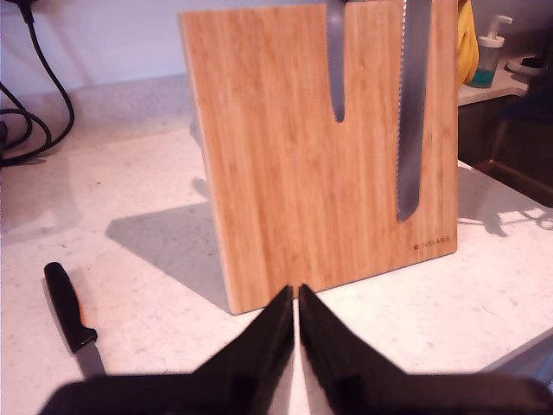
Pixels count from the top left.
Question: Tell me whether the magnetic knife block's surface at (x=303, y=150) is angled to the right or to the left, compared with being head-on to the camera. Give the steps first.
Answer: Normal (right, down, forward): (0.29, 0.28, -0.92)
Result: right

